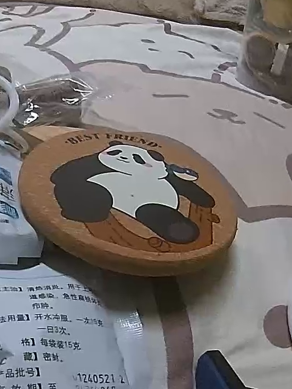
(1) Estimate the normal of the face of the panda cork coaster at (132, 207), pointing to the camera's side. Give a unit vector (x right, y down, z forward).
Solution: (0.25, -0.80, -0.55)
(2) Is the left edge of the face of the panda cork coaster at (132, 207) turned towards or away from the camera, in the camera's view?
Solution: Towards.
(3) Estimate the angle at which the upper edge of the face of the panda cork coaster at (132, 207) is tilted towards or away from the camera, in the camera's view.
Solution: 53 degrees away.
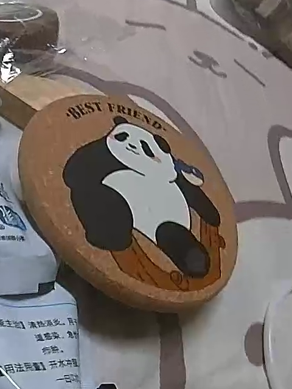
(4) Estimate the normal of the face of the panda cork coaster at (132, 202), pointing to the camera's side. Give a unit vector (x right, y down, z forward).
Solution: (0.52, -0.55, -0.65)
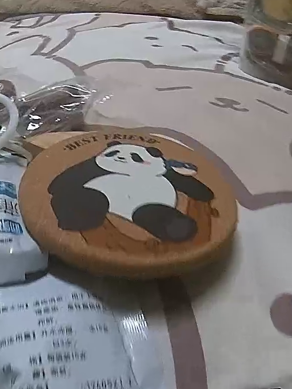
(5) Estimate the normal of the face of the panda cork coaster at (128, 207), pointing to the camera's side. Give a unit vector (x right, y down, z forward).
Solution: (0.14, -0.77, -0.62)
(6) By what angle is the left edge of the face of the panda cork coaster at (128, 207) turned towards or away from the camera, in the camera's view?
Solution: 9 degrees towards.
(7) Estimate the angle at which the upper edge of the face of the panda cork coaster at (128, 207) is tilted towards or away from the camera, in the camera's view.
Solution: 49 degrees away.
